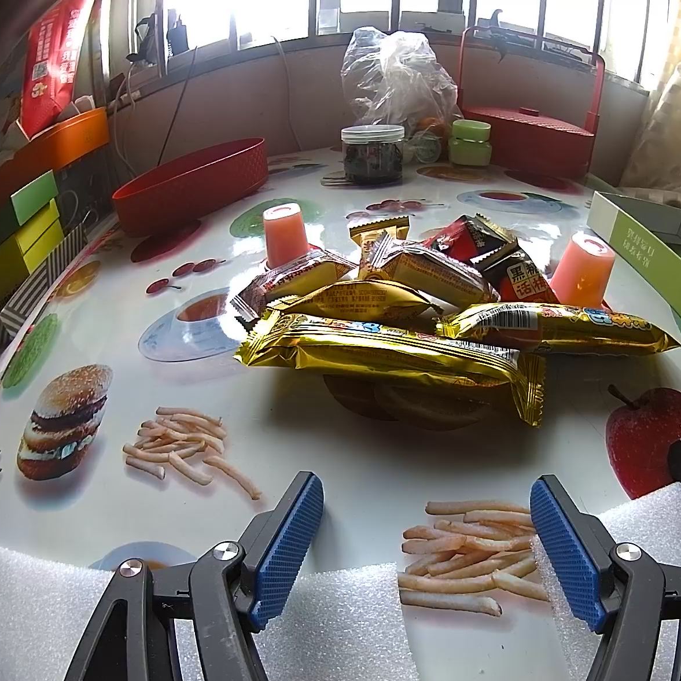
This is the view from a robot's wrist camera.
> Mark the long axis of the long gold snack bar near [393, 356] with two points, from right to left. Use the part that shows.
[547, 382] and [238, 333]
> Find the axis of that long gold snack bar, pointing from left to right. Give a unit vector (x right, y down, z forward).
x=0.94, y=0.14, z=-0.31
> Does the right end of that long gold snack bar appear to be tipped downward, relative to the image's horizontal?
Yep.
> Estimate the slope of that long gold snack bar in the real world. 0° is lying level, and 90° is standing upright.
1 degree.
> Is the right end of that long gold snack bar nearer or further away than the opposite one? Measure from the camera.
Nearer.
